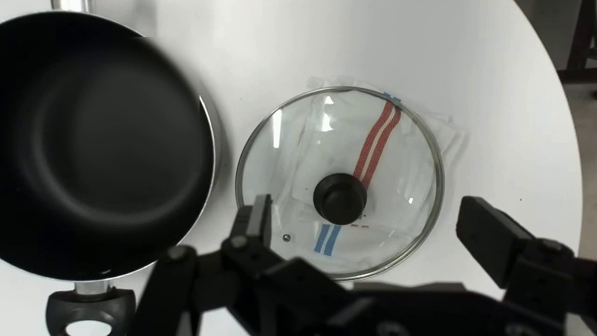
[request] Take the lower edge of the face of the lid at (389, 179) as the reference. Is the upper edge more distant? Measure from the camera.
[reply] no
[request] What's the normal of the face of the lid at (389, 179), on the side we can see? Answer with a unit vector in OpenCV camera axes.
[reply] (0.07, 0.28, -0.96)
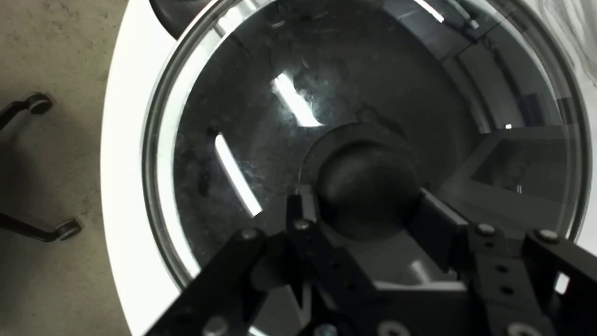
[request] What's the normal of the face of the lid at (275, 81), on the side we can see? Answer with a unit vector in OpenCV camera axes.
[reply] (-0.03, 0.05, -1.00)
